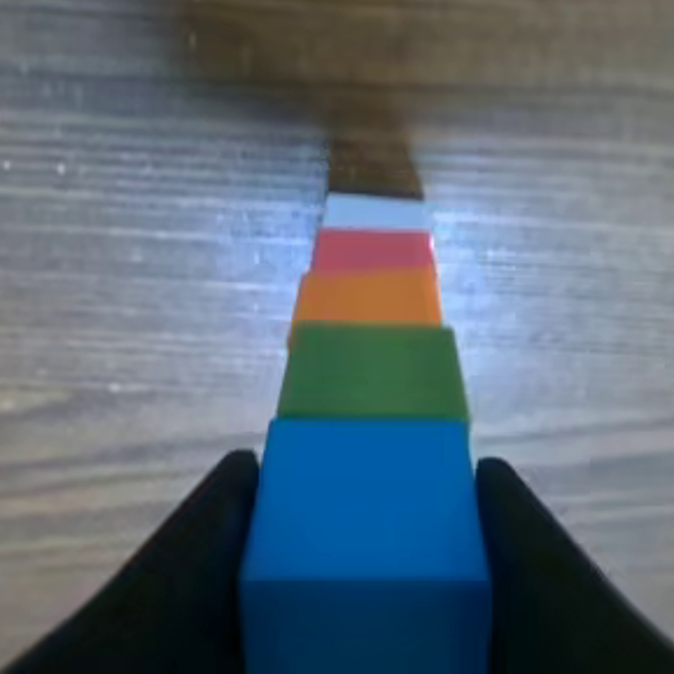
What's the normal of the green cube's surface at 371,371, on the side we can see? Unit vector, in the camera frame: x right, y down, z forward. x=-0.01, y=-0.89, z=-0.45
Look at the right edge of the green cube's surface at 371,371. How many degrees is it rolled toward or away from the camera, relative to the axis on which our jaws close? 1° toward the camera
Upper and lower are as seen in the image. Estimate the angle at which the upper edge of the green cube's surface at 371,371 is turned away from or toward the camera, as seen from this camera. 61° away from the camera
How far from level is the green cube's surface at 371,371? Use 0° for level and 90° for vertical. 90°
